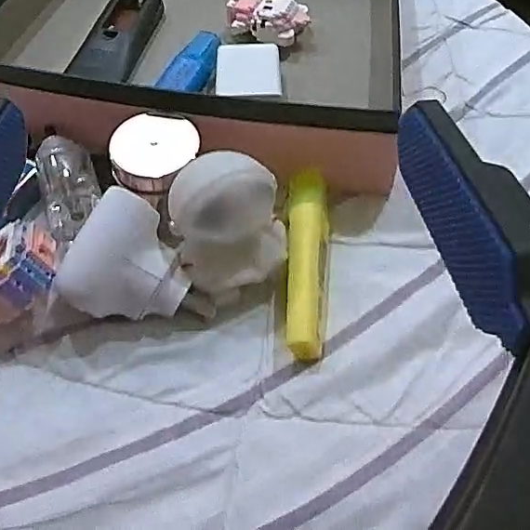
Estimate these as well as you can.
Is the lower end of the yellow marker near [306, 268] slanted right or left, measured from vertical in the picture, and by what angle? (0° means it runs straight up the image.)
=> 1° left
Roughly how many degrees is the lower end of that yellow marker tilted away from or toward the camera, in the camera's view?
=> 31° toward
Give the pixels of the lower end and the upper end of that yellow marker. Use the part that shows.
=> [302, 364] and [307, 170]
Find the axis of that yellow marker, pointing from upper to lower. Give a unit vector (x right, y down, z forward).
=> [-0.06, 0.86, -0.50]
